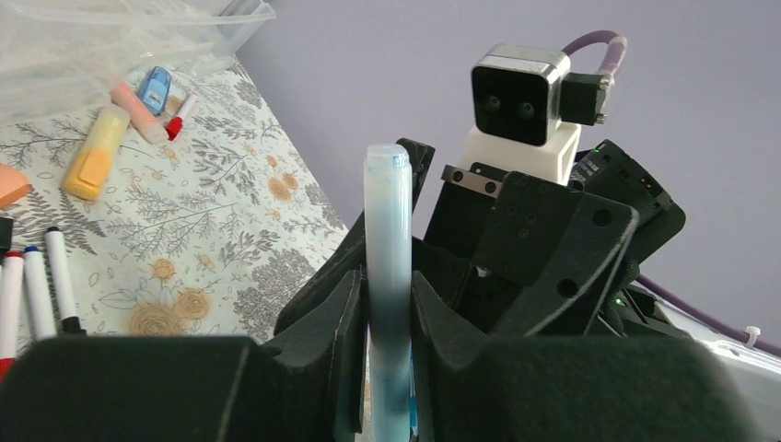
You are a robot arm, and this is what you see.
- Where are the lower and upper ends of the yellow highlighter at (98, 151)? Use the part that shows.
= (77, 196) and (119, 107)
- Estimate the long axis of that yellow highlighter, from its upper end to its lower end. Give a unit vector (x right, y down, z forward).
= x=0.21, y=0.71, z=-0.67
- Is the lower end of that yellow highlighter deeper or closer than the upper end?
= Closer.
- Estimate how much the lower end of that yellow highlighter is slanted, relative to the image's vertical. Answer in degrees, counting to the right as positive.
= -25
